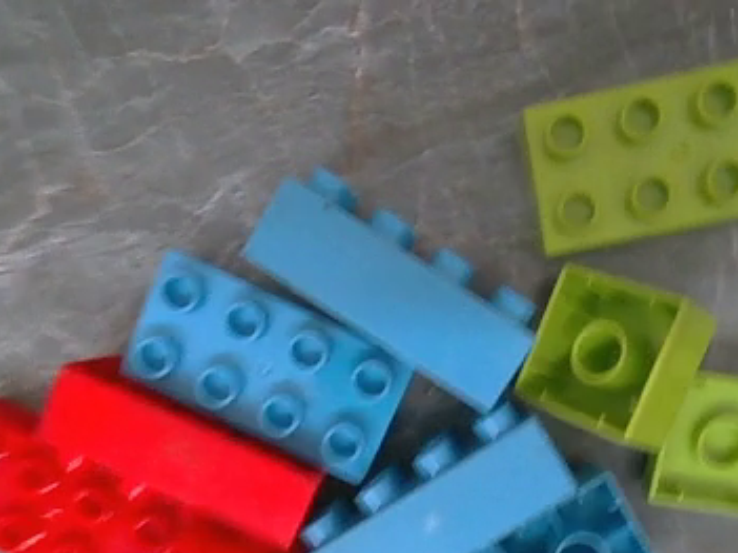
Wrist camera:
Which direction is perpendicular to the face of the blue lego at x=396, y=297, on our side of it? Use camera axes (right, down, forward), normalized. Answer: (-0.10, -0.05, -0.99)
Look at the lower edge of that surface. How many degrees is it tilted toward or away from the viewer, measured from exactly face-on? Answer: 1° toward the viewer.
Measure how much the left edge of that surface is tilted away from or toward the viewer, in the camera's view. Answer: 4° away from the viewer.
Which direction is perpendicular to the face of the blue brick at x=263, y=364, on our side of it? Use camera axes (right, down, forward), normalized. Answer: (-0.08, -0.04, -1.00)
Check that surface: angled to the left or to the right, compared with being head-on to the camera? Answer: To the left.
